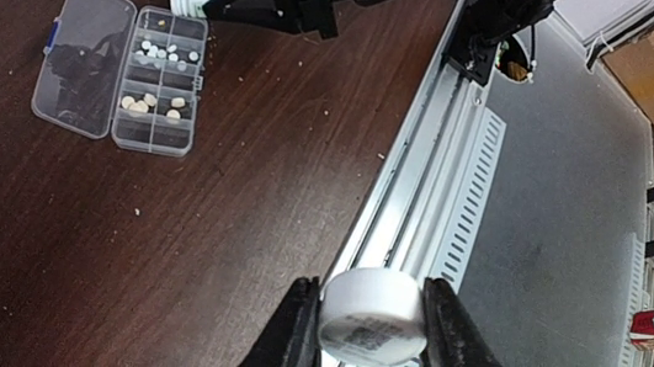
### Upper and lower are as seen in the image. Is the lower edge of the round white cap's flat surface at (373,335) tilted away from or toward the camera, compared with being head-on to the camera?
away from the camera

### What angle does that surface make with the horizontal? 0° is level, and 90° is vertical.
61°

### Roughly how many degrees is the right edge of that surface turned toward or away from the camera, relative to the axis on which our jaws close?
1° toward the camera

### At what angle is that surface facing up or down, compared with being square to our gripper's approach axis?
1° down

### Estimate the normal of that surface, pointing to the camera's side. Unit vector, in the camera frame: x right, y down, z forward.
[-0.11, 0.63, -0.77]

